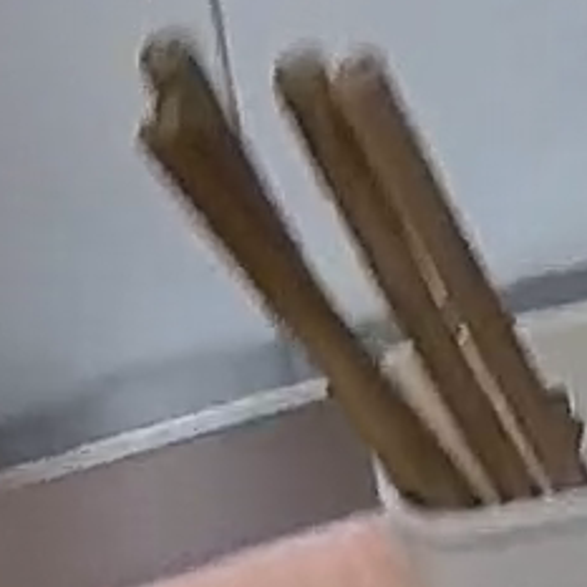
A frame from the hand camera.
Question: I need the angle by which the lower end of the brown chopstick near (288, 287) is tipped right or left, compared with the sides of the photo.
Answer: Right by 34 degrees

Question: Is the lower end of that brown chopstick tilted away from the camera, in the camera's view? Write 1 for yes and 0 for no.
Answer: 1

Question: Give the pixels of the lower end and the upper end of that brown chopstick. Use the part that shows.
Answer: (453, 517) and (134, 52)

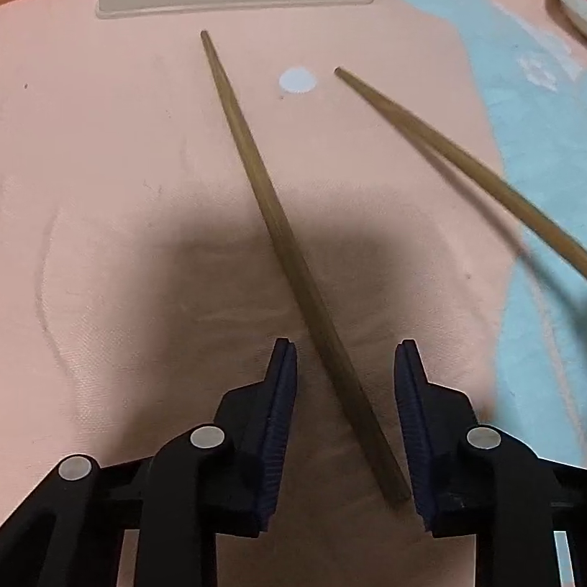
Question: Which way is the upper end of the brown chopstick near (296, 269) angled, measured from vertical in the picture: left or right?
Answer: Left

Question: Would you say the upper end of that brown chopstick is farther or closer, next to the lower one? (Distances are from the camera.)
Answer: Farther

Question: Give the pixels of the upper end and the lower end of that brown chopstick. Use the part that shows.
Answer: (203, 31) and (402, 502)

